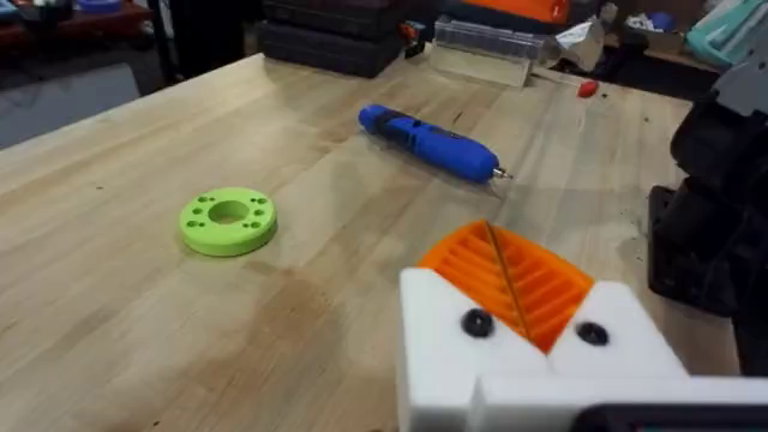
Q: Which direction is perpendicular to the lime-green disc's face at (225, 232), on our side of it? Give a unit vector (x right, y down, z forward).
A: [0.07, -0.78, -0.62]
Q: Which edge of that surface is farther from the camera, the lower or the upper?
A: Upper
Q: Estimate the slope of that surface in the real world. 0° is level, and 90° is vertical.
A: 1°
